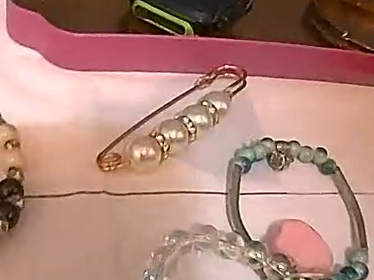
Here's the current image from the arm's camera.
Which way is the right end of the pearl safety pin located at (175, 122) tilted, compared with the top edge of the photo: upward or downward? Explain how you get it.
Ends: right (246, 71); left (104, 175)
Result: Upward
